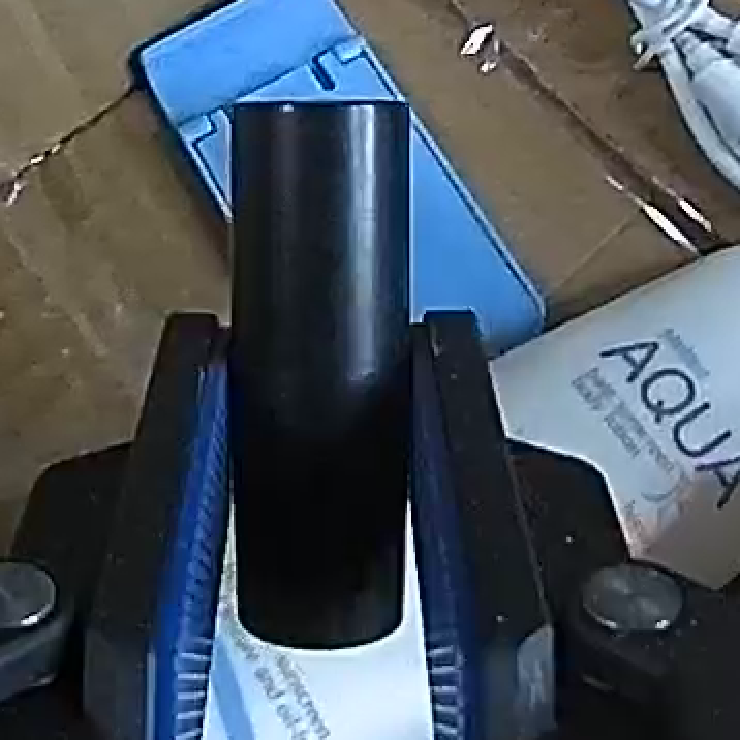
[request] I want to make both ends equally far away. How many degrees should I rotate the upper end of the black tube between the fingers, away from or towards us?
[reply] turn it 15 degrees away from us
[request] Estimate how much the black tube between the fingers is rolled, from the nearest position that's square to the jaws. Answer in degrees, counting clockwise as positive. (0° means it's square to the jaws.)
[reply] 1
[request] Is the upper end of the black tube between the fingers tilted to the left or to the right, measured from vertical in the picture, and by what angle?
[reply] 1 degree right
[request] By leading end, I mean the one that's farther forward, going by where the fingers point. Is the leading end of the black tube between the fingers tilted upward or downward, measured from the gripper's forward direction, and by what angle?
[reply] 74 degrees up
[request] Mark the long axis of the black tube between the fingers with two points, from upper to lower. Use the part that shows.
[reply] (327, 99) and (320, 648)
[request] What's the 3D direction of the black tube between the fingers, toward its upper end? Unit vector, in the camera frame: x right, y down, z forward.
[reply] (0.02, -0.97, -0.25)
